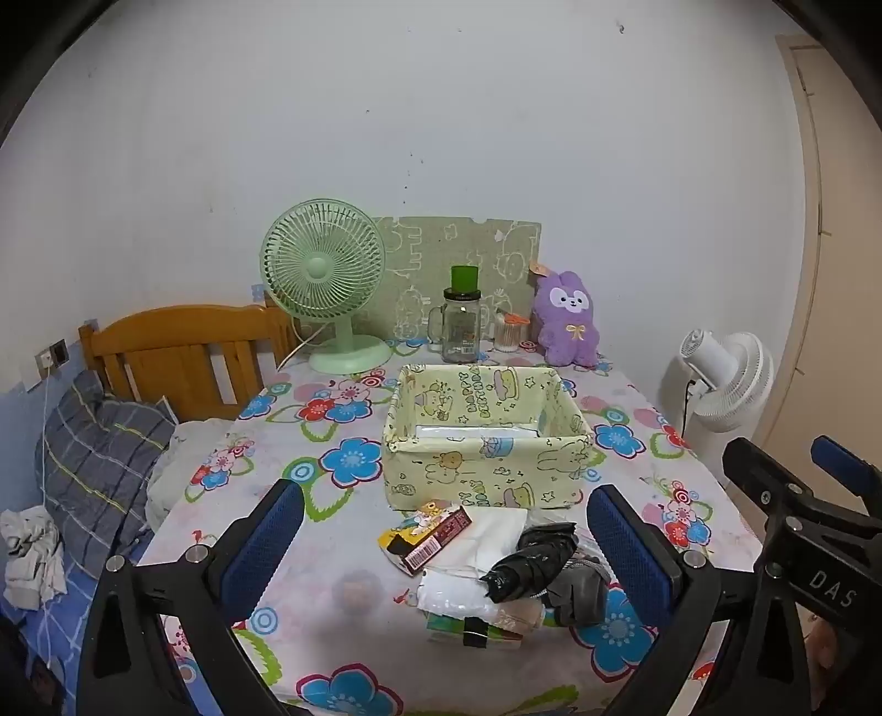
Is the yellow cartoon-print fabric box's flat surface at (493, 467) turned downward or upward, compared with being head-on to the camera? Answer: Down
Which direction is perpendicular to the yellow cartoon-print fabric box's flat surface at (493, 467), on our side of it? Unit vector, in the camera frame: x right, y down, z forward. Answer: x=0.01, y=0.43, z=-0.90
